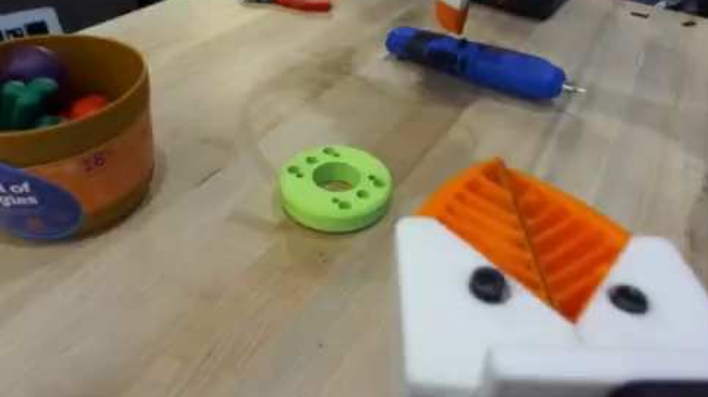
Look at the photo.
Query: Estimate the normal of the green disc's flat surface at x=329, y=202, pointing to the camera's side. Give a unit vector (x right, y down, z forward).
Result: [0.05, -0.74, -0.67]
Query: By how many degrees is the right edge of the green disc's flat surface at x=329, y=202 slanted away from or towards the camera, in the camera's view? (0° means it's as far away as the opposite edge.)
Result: 2 degrees away from the camera.
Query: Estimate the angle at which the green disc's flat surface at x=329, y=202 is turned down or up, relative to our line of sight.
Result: 48 degrees up.
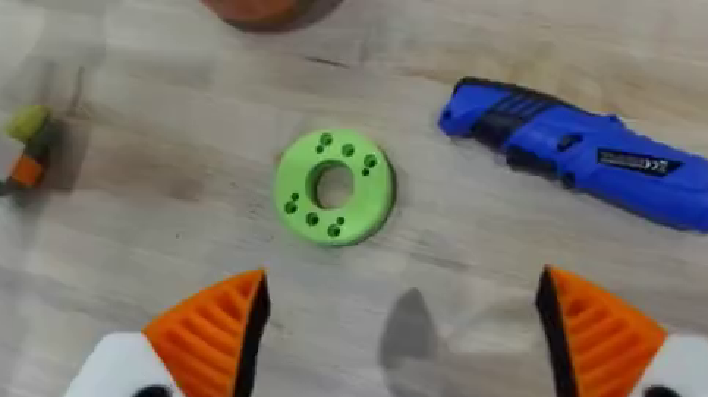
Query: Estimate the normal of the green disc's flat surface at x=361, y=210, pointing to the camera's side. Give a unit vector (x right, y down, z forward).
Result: [-0.25, -0.19, -0.95]
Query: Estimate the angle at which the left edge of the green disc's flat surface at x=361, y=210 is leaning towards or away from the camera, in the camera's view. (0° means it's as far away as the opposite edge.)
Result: 14 degrees away from the camera.
